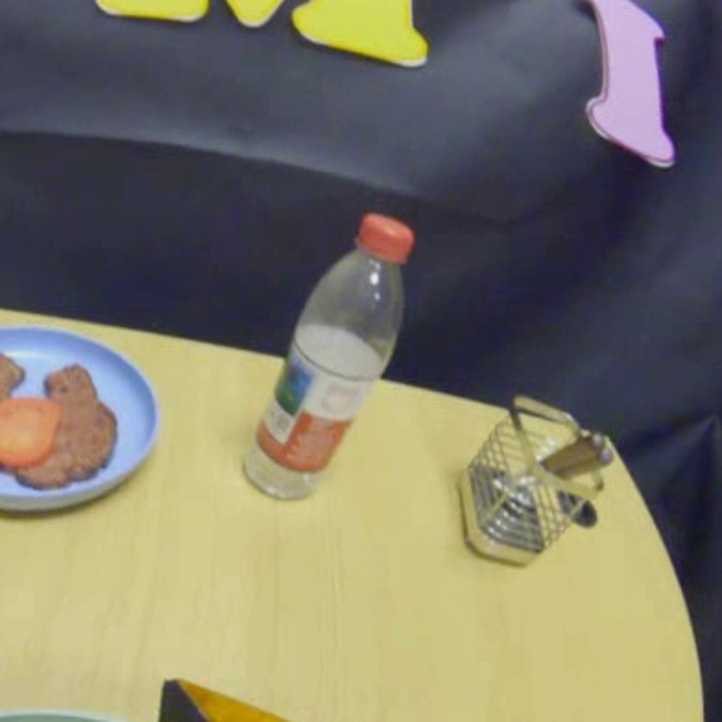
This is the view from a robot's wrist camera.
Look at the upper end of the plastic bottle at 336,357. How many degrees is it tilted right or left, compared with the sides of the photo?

right by 23 degrees

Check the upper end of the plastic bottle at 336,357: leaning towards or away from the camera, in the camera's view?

towards

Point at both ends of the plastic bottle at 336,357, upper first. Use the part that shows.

388,216 and 269,494

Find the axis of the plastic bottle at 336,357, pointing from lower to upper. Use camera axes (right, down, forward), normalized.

x=0.37, y=-0.85, z=-0.37

